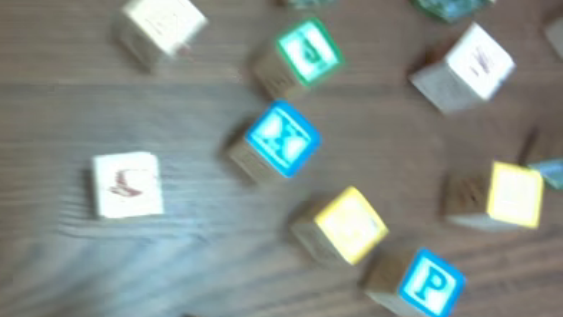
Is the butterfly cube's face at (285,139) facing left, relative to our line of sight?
no
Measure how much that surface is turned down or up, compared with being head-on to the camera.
up by 13 degrees
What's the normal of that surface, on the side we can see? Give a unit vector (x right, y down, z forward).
x=0.42, y=-0.18, z=-0.89
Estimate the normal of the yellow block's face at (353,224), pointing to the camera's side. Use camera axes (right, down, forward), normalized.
x=0.44, y=-0.17, z=-0.88
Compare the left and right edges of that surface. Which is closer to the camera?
left
